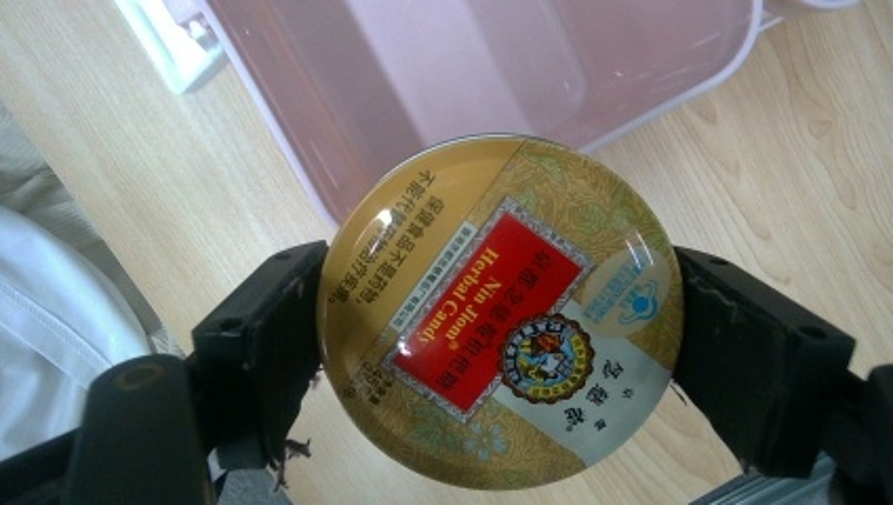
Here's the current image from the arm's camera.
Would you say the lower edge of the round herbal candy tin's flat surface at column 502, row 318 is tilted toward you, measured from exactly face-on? No
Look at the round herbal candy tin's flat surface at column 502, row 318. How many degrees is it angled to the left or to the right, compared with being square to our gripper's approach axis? Left by 1°
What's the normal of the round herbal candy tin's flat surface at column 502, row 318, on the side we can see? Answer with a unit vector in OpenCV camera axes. x=-0.02, y=0.13, z=-0.99
